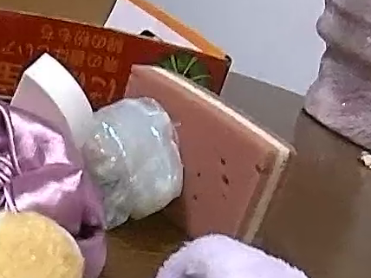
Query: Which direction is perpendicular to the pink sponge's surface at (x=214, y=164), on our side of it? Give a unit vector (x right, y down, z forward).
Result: x=-0.61, y=0.03, z=-0.79
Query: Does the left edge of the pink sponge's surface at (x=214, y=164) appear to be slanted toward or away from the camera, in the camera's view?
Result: away
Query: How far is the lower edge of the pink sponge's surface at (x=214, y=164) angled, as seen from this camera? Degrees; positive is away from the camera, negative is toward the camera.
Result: 4
